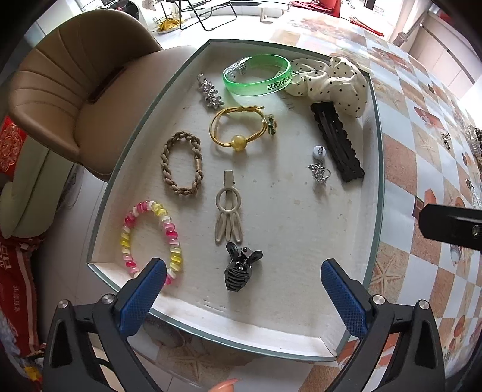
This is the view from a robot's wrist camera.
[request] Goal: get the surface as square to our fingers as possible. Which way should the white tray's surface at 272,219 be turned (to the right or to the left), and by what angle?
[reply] Turn it 4 degrees right.
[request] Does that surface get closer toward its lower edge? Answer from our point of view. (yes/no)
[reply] Yes.
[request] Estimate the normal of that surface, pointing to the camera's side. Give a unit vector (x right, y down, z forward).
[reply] (-0.06, -0.27, -0.96)
